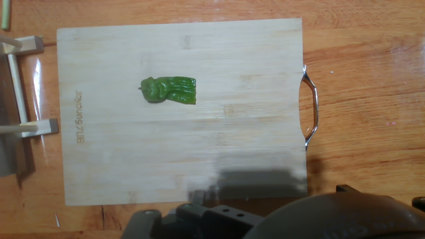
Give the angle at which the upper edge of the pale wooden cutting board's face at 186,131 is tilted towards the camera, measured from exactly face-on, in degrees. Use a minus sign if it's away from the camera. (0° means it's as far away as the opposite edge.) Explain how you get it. Normal (right, down, forward): x=-0.01, y=0.03, z=-1.00
Result: 4
